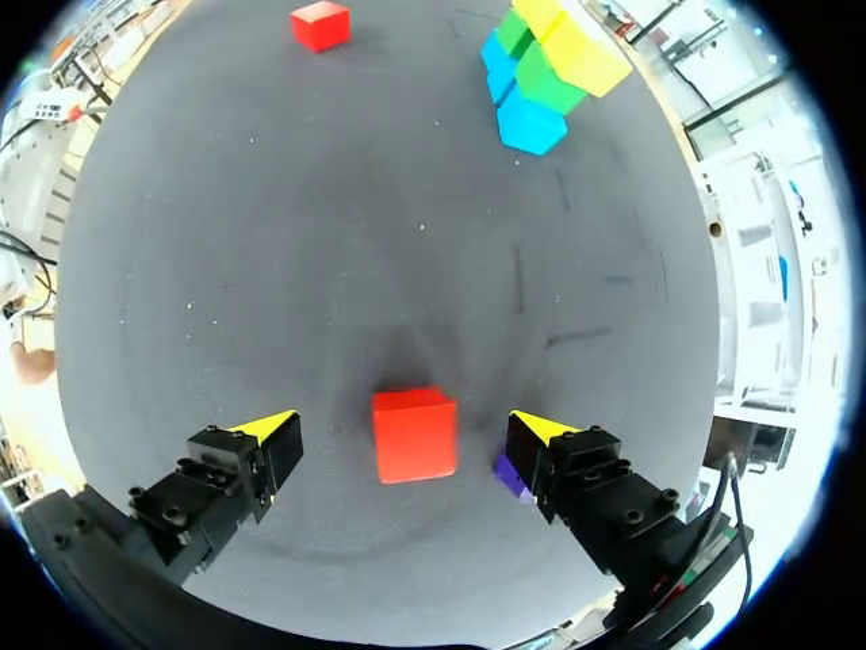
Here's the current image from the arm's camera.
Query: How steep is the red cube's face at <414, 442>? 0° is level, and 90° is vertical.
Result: 1 degree.
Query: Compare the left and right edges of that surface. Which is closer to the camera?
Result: The left edge.
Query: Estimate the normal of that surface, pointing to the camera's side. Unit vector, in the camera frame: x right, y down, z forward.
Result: (0.23, 0.01, -0.97)
